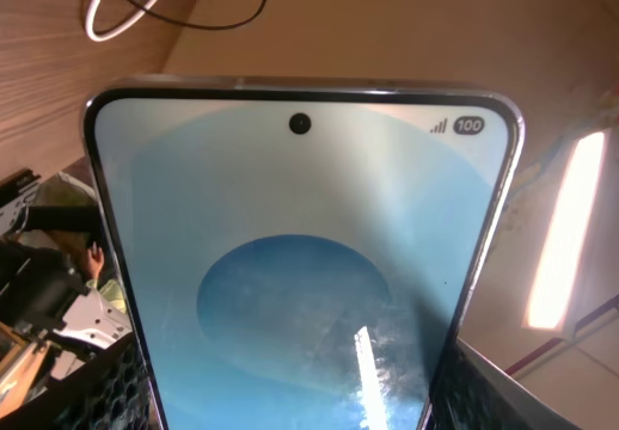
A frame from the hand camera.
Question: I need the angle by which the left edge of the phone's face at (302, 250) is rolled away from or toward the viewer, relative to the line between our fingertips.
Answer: away by 1 degree

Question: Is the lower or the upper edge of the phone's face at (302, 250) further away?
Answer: lower

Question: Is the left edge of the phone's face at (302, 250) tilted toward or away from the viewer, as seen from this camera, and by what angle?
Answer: 0 degrees

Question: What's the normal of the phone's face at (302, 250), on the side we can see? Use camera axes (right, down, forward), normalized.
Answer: x=0.02, y=0.43, z=-0.90

